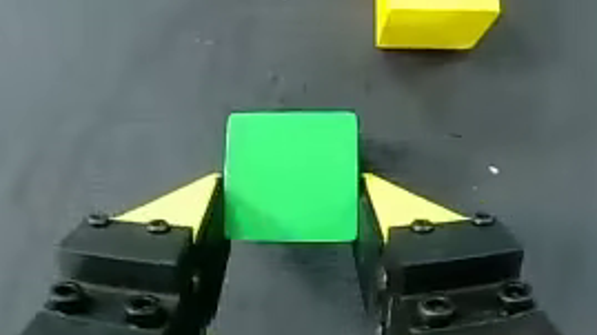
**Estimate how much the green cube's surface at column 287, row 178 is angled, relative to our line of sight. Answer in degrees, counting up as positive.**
5

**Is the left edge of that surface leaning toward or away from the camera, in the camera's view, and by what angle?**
4° away

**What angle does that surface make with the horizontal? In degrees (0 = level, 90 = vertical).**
2°

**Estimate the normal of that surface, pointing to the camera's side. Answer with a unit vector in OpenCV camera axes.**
(-0.05, -0.11, -0.99)

